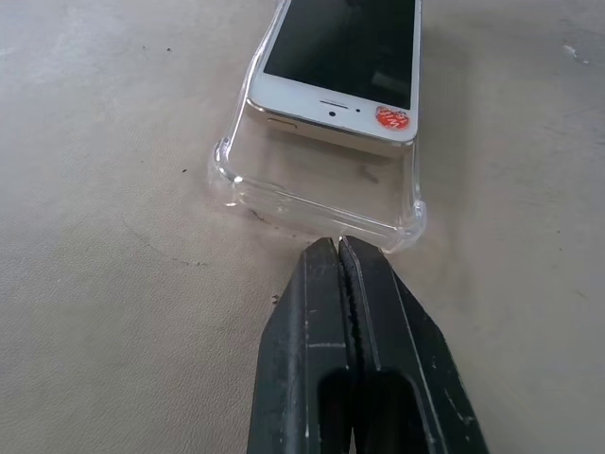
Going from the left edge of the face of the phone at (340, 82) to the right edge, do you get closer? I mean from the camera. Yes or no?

no

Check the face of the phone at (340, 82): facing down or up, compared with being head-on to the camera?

up

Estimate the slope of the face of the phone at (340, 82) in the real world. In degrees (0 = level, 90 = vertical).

3°

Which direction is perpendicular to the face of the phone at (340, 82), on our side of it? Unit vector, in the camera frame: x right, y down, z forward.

x=0.13, y=-0.49, z=-0.86

